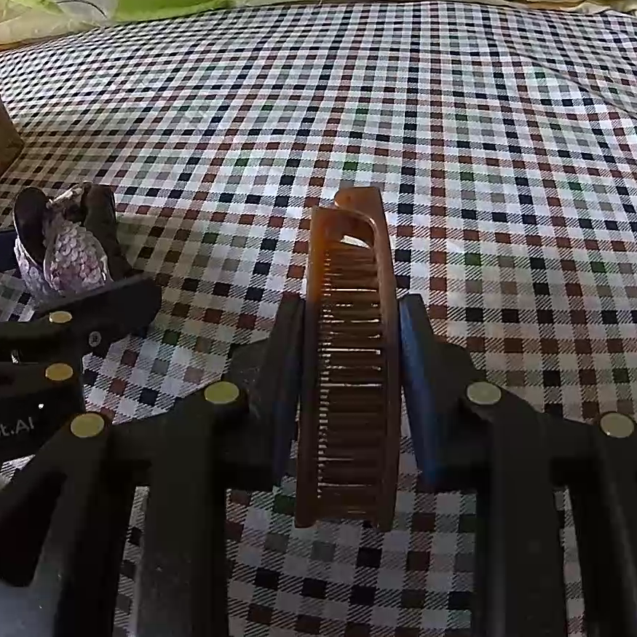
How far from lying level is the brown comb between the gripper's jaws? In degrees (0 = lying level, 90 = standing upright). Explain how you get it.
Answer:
Ends: upper (x=356, y=187); lower (x=347, y=529)
Axis, lower to upper (right, down, forward): x=0.06, y=-0.92, z=0.39
Up: x=-0.10, y=-0.48, z=-0.87
Result: 6 deg.
